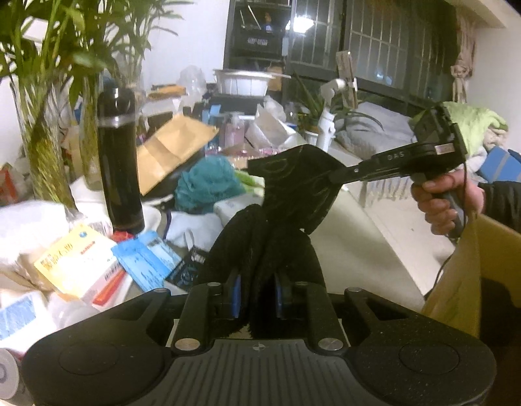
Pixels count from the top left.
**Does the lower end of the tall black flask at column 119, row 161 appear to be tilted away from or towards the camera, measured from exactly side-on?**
Away

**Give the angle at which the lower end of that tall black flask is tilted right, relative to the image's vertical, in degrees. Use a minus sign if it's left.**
5

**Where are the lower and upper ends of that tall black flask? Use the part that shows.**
column 129, row 235 and column 117, row 87

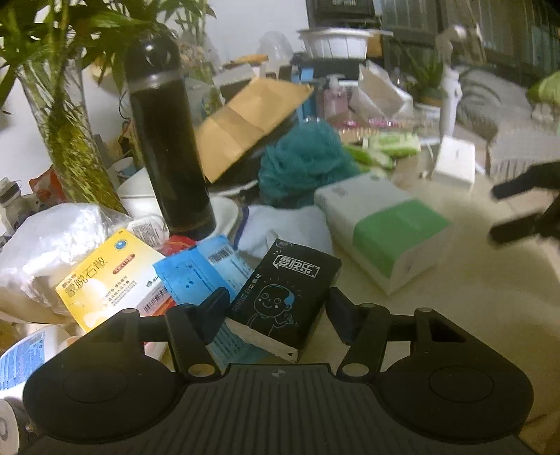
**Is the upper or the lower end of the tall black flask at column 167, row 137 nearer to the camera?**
Upper

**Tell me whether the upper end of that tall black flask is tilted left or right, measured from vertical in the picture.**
Left

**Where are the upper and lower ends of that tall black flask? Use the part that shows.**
column 149, row 34 and column 197, row 240

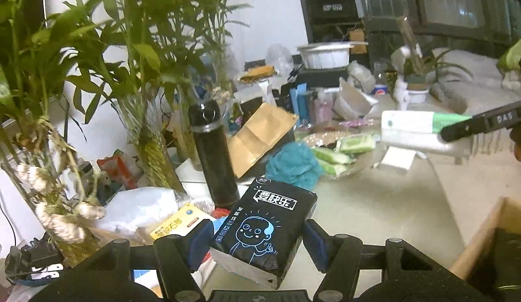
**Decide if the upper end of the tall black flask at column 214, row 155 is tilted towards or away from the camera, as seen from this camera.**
Towards

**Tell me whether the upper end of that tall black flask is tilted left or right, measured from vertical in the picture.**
Left

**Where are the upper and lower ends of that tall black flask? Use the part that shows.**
column 200, row 102 and column 229, row 208

